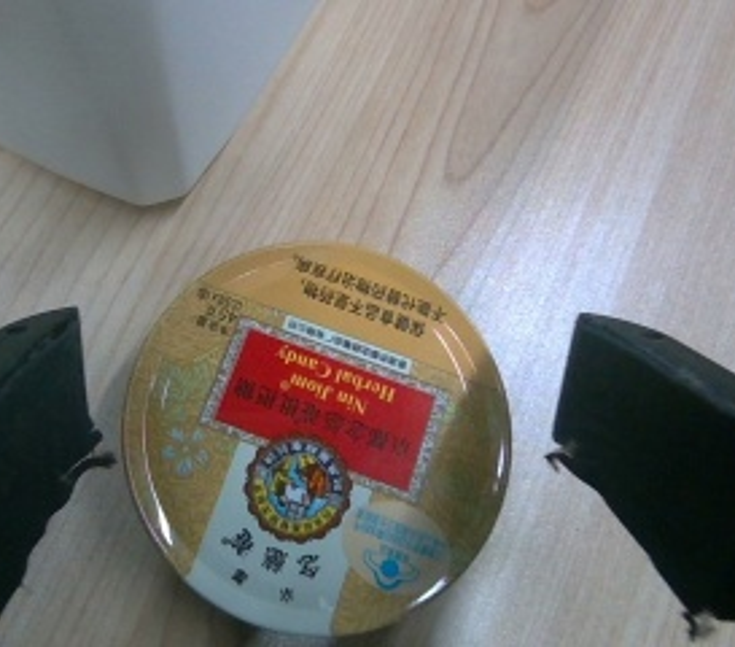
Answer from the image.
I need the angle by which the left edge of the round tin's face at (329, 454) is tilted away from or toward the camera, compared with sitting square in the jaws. 1° toward
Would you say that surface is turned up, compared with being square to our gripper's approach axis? Yep
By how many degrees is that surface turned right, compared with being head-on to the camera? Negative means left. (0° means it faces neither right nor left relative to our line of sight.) 7
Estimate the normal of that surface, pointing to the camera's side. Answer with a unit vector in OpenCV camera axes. (0.18, -0.25, -0.95)
